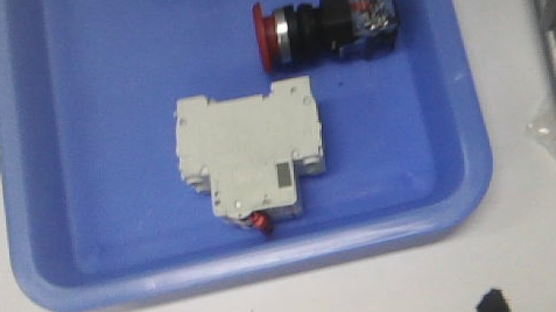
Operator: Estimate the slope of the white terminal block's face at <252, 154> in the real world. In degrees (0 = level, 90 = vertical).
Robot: 1°
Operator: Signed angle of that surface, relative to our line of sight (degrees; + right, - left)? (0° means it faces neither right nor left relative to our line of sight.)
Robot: -11
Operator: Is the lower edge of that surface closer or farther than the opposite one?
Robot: Closer
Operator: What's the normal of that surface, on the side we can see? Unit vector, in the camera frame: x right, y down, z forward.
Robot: (-0.14, -0.30, -0.94)
